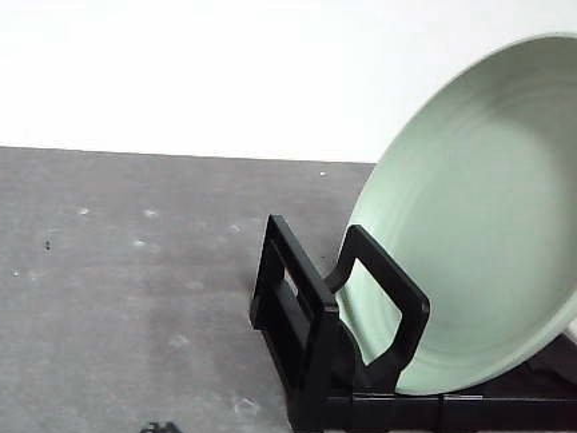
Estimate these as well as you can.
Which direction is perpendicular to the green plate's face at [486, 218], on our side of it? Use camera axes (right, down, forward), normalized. x=-0.82, y=-0.27, z=-0.51
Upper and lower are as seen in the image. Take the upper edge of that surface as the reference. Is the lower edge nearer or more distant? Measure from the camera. Nearer.
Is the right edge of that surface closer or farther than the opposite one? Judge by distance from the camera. Closer.
